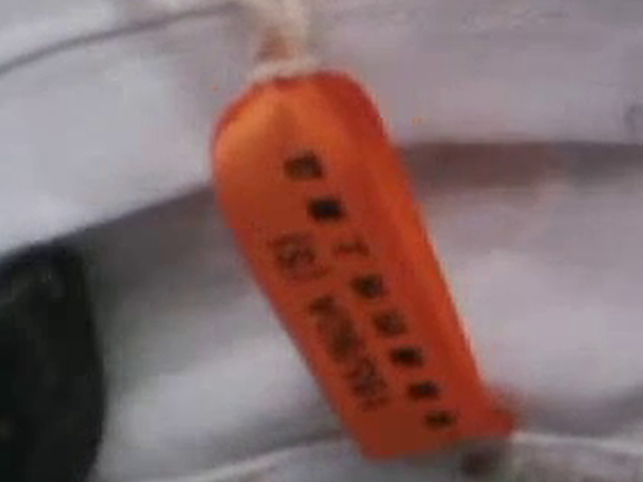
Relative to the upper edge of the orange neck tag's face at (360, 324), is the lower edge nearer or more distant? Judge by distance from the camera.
more distant
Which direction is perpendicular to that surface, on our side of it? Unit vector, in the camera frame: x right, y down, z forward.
(0.06, 0.63, -0.77)
